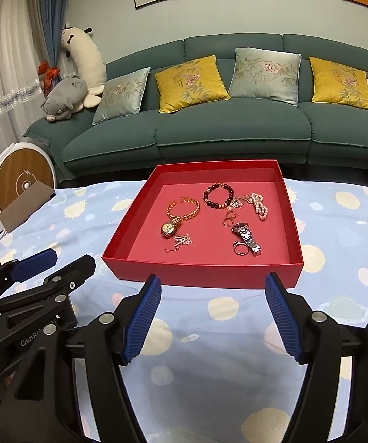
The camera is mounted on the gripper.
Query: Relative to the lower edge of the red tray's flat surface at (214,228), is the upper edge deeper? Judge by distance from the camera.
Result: yes
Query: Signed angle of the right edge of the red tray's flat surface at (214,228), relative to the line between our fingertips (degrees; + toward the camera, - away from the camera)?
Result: 7
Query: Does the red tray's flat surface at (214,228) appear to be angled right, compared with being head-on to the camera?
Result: no
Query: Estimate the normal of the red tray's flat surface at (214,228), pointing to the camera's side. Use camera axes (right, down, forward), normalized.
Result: [-0.20, -0.72, -0.66]
